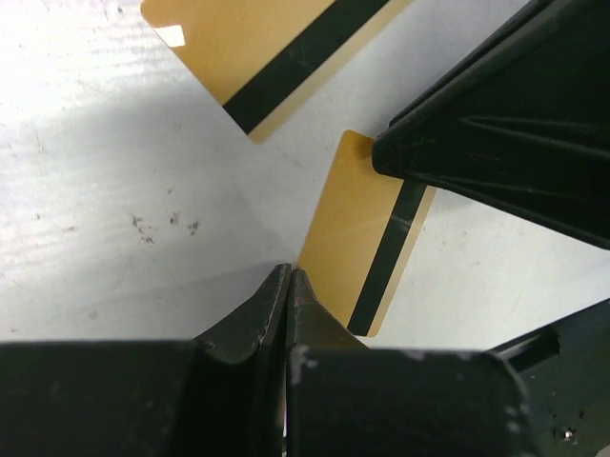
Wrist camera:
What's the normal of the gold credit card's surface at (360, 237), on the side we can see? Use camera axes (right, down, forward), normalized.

[0.37, 0.30, -0.88]

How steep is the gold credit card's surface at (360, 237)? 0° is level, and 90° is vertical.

1 degree

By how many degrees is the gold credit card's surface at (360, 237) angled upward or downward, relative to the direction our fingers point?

up by 32 degrees

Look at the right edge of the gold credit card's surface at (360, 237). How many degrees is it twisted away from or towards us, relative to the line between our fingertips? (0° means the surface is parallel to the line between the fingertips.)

away by 22 degrees

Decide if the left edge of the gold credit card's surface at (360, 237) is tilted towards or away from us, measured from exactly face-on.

towards

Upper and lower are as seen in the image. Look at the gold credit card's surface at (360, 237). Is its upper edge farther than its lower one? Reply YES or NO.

NO

